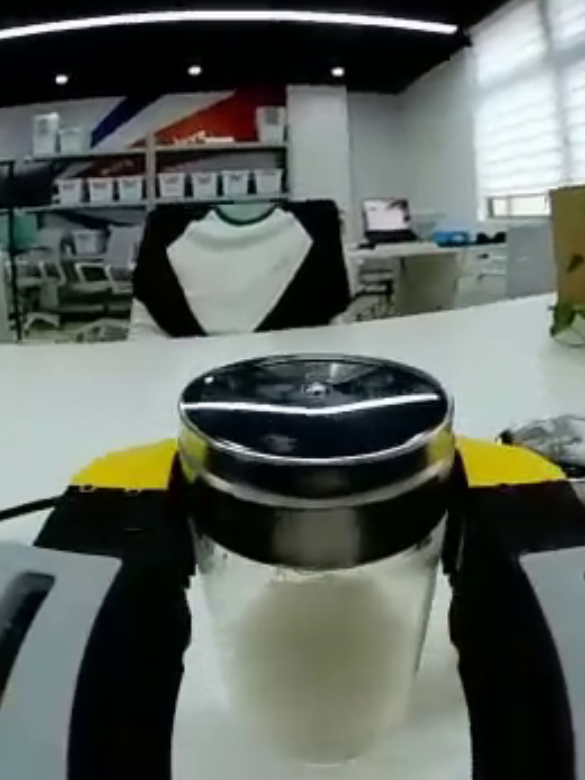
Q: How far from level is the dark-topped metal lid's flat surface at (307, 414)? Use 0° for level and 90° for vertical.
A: 9°
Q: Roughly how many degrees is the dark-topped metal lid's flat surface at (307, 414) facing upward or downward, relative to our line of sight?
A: upward by 58°
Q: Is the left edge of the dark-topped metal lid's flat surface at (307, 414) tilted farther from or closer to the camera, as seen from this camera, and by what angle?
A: farther from the camera by 5°
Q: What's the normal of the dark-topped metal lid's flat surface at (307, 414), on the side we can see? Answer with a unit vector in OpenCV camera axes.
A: [-0.06, -0.87, -0.48]
